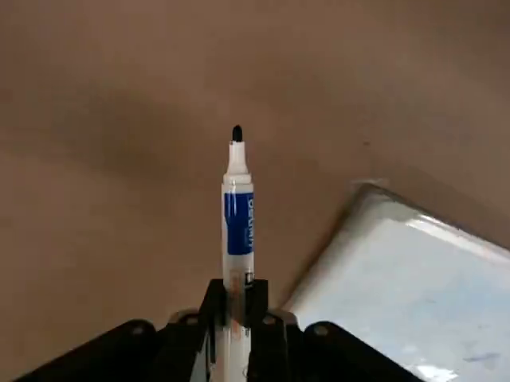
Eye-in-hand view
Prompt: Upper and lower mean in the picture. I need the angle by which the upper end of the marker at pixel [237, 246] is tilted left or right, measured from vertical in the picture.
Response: 0°.

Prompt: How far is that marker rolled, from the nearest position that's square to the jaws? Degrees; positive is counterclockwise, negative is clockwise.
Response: -1

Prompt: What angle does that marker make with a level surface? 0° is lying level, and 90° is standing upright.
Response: 25°.

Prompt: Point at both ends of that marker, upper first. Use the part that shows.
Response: [237, 126] and [236, 381]

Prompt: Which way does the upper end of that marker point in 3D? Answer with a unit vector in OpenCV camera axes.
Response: (0.01, -1.00, -0.05)

